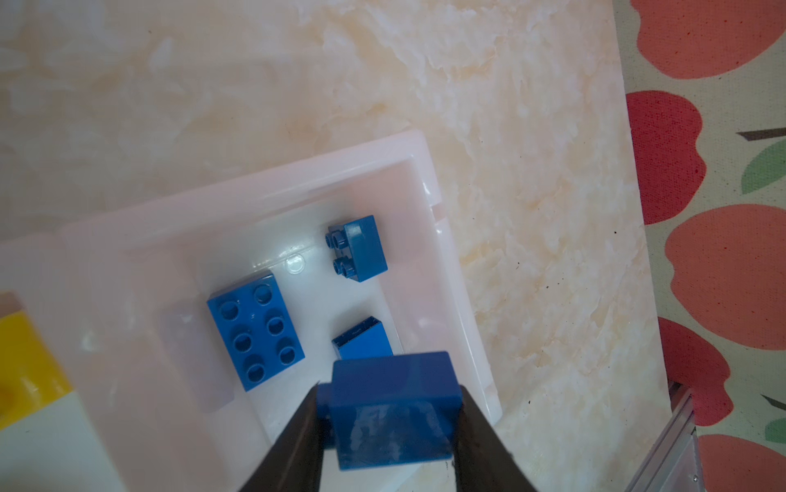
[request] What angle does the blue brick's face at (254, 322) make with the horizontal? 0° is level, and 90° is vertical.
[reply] 3 degrees
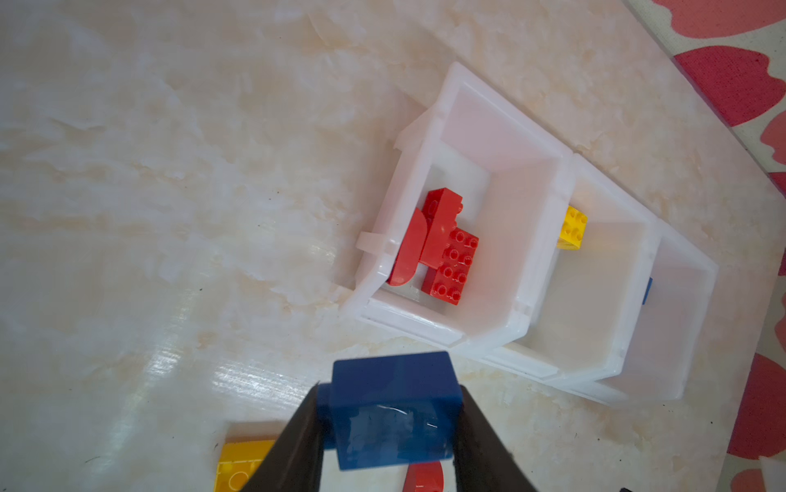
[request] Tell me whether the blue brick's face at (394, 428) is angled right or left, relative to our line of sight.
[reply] right
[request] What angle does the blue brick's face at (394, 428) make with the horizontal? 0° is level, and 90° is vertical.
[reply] 21 degrees
